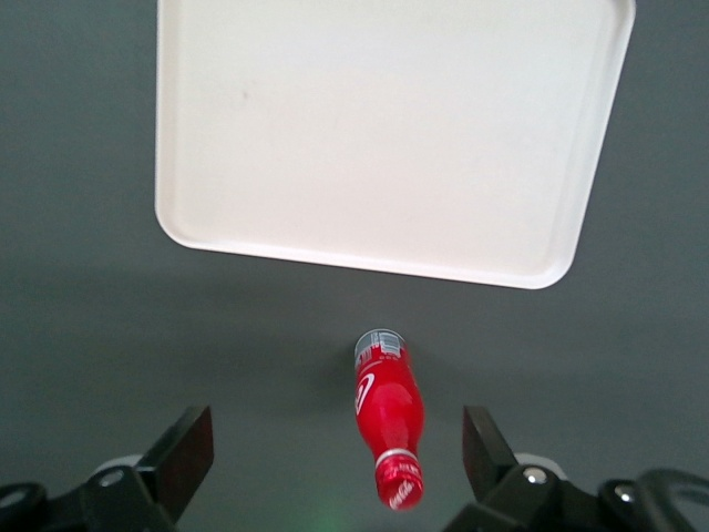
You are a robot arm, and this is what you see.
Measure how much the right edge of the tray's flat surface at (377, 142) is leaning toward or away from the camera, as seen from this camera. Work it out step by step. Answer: Normal (right, down, forward): (0.02, 0.26, -0.97)
Result: away by 4°
